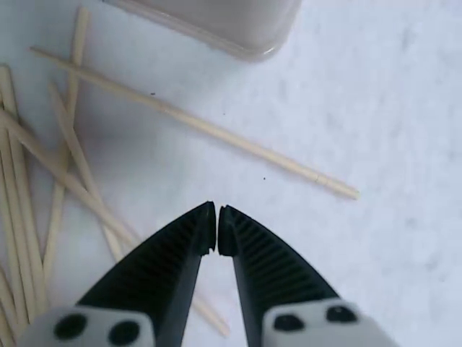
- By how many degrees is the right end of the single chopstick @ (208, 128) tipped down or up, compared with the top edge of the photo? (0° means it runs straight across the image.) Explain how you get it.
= Ends: right (360, 195); left (31, 49)
Result: 24° down.
